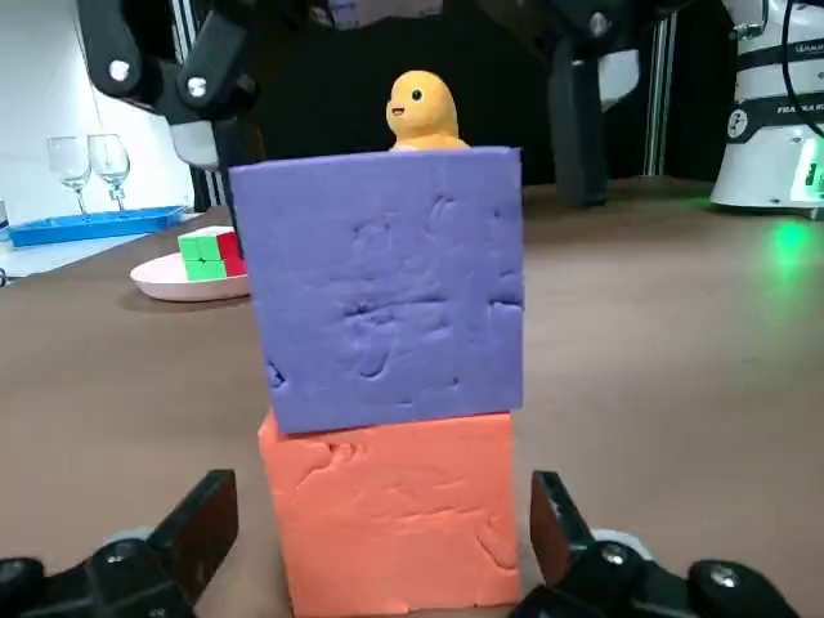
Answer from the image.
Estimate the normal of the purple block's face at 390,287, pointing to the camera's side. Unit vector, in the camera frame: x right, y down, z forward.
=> [0.05, 0.24, -0.97]
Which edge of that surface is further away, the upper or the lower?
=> The lower edge
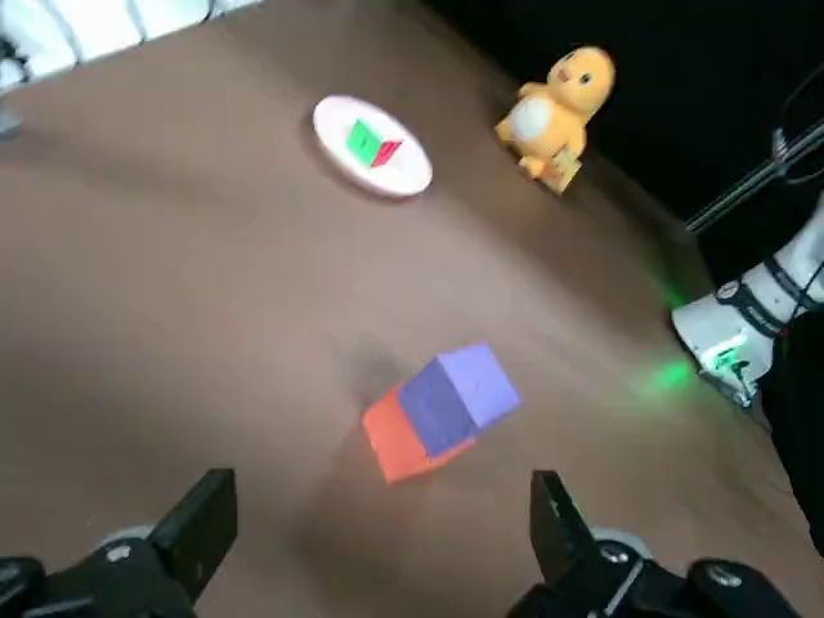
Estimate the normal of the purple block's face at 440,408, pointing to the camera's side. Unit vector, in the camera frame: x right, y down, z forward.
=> [-0.70, 0.13, -0.70]
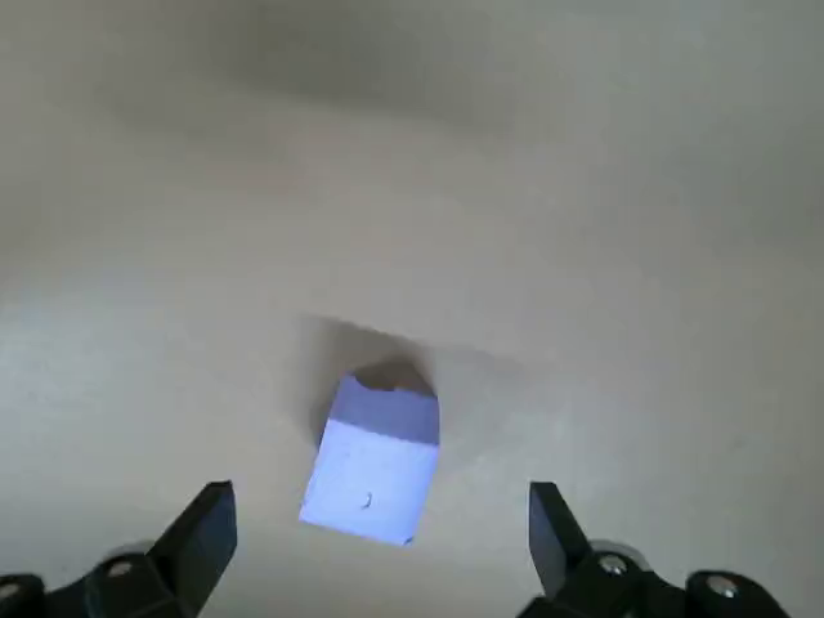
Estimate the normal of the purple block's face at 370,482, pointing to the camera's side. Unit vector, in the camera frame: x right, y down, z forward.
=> [-0.02, 0.08, -1.00]
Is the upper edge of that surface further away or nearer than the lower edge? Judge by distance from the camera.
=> Nearer
